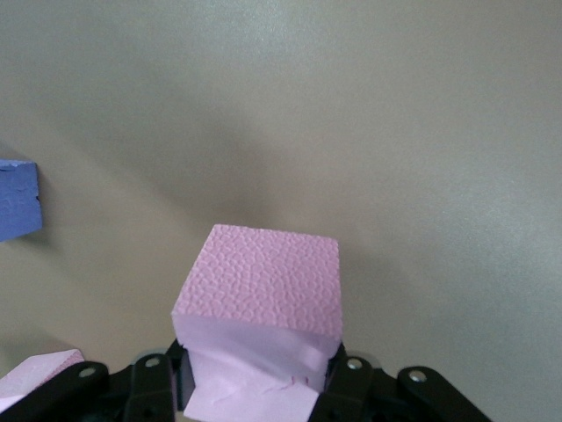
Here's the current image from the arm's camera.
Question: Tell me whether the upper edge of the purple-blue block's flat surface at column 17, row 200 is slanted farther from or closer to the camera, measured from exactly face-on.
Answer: Closer

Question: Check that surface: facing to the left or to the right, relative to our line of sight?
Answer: Right

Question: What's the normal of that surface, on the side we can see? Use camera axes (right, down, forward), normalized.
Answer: [0.98, 0.12, -0.16]

